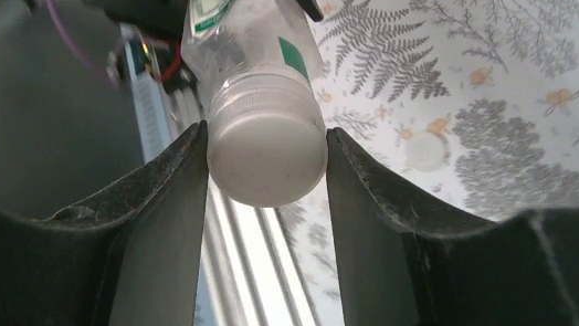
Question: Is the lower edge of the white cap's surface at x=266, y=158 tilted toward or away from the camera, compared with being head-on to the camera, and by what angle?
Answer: 41° away from the camera

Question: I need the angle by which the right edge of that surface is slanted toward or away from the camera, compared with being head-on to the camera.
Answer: 4° away from the camera

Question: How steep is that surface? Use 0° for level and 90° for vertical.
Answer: 64°

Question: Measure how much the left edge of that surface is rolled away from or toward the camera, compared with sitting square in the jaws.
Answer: 4° toward the camera

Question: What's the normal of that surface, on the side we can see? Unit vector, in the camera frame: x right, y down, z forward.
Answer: (0.10, 0.67, -0.74)

